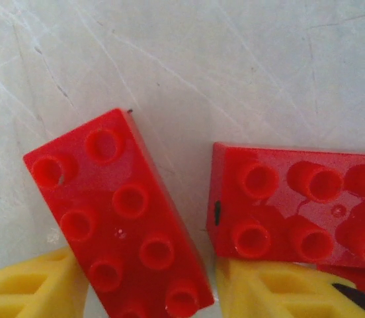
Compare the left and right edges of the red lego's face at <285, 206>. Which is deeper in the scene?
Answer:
the right edge
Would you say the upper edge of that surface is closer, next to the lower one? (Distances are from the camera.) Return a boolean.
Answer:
true
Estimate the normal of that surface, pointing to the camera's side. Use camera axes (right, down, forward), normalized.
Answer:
[0.08, 0.12, -0.99]
